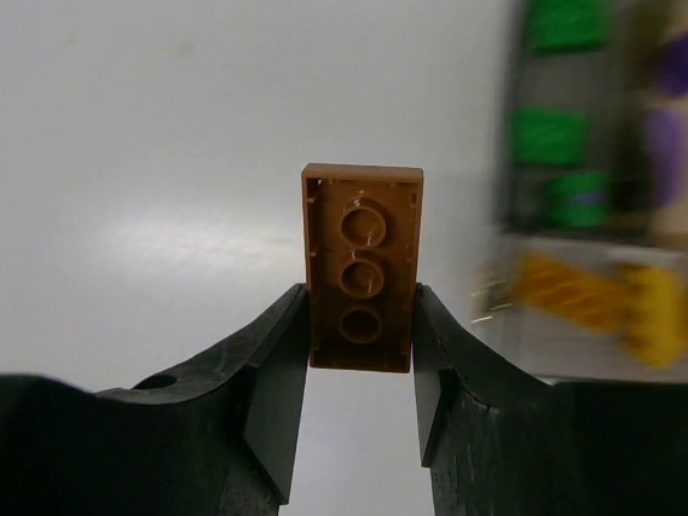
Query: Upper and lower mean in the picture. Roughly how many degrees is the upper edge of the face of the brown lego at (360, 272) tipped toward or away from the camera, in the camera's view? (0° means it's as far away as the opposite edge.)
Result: 30 degrees toward.
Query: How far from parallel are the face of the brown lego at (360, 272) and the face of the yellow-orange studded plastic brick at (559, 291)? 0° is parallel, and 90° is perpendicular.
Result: 21 degrees.
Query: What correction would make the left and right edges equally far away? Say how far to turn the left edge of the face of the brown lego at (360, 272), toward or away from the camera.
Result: Turn it 8 degrees toward the camera.
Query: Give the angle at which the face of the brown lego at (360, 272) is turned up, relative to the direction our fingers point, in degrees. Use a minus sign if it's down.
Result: 24
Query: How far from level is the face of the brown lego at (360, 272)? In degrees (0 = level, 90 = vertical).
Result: 25 degrees.
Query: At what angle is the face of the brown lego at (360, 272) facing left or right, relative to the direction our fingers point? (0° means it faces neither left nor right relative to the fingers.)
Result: 5 degrees left.
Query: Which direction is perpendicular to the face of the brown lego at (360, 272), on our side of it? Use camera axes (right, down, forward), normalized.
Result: (-0.16, 0.48, -0.87)
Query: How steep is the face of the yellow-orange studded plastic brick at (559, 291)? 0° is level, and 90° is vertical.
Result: 4 degrees.
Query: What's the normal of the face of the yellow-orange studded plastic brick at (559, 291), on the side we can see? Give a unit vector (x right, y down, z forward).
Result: (-0.09, 0.14, -0.99)
